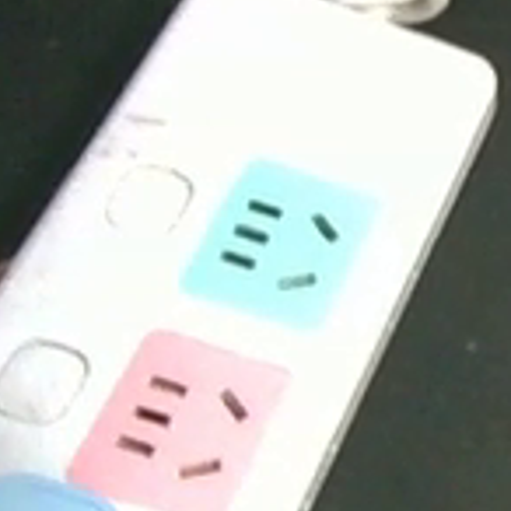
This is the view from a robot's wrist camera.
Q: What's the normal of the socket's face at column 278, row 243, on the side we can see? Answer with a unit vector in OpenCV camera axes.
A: x=-0.06, y=-0.25, z=-0.97
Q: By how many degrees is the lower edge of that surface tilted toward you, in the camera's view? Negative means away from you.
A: 15
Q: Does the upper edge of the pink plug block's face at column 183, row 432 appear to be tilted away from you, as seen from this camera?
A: yes
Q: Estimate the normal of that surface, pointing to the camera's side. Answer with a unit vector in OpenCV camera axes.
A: x=-0.06, y=-0.26, z=-0.96
